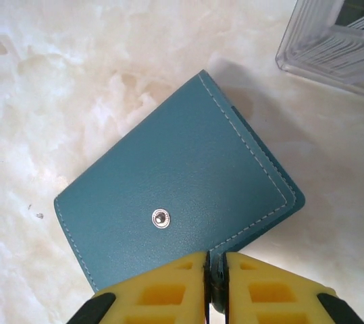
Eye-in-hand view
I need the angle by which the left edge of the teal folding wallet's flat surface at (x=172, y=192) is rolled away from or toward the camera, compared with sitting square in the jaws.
away by 18 degrees
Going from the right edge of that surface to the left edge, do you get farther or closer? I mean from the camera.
farther
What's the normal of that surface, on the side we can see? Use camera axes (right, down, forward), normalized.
[-0.42, -0.04, -0.91]
